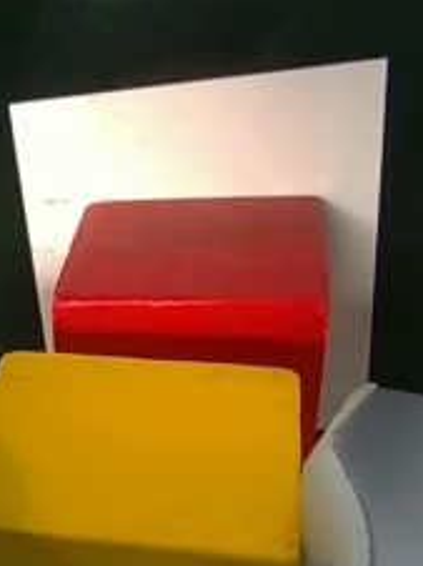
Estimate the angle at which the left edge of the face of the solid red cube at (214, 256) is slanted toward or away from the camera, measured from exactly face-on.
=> 1 degree away
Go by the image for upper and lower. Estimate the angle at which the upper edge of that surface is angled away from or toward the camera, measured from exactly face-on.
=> 67 degrees away
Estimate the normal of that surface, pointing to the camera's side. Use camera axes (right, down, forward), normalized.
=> [0.00, -0.91, -0.41]
